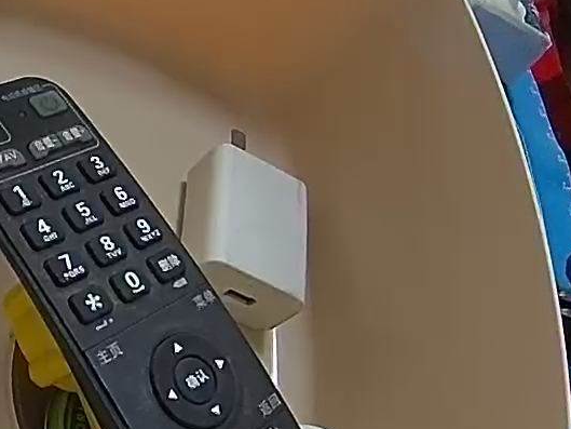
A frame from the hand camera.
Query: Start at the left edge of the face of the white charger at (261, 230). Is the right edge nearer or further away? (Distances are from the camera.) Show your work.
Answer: Normal (right, down, forward): (0.54, -0.49, -0.68)
Result: further away
